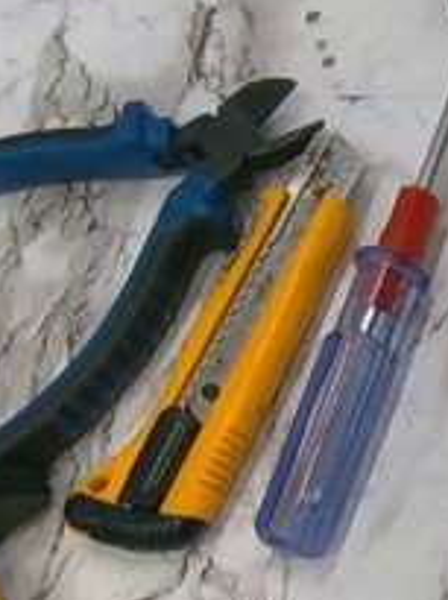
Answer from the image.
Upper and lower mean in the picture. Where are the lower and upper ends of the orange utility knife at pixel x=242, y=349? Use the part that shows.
x=136, y=557 and x=349, y=144

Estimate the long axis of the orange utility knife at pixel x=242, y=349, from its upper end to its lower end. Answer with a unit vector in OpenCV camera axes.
x=-0.44, y=0.84, z=-0.31

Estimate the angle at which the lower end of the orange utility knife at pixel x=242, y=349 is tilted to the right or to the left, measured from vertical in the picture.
27° to the left.

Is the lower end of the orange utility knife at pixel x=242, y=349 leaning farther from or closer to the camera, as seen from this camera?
Closer to the camera.

